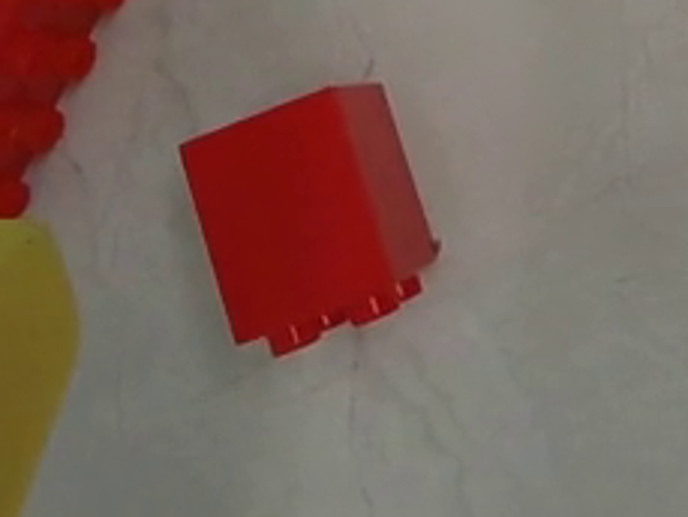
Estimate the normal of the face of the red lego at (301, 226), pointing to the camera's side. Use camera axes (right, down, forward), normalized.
(-0.29, 0.16, -0.94)
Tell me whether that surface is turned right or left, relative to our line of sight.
left
